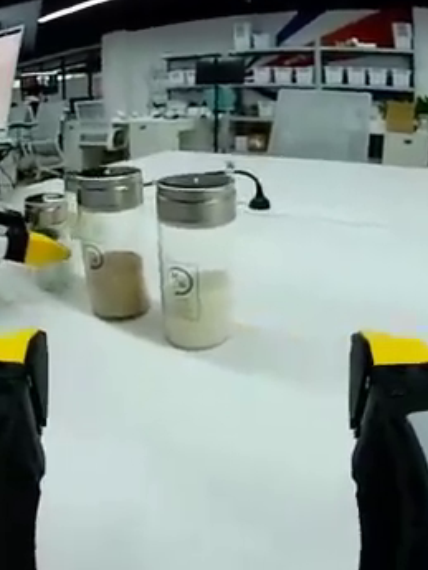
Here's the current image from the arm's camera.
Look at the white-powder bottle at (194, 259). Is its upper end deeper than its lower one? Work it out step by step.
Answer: Ends: upper (191, 169); lower (197, 349)
Axis, lower to upper (right, down, forward): [-0.01, -0.89, -0.46]
Result: No
